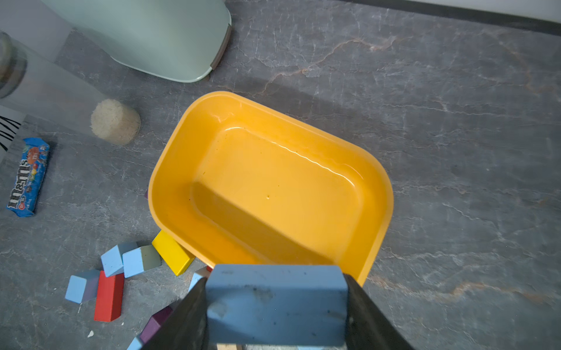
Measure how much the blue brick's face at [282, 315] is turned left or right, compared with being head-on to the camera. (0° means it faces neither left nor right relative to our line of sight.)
1° right

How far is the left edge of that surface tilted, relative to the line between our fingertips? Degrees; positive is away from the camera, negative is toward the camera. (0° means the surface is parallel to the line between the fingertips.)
0

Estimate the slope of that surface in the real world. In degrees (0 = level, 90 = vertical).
15°

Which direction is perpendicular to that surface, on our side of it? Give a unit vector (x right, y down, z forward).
[0.02, 0.00, -1.00]

